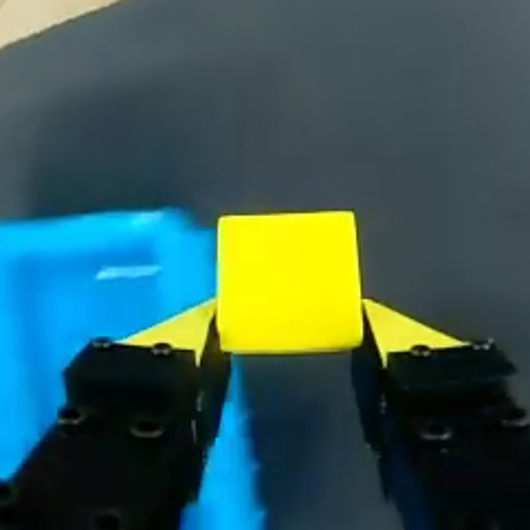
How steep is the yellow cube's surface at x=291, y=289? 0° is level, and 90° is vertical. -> 10 deg
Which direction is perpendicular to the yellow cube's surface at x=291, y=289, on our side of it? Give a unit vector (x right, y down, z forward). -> (-0.04, -0.03, -1.00)
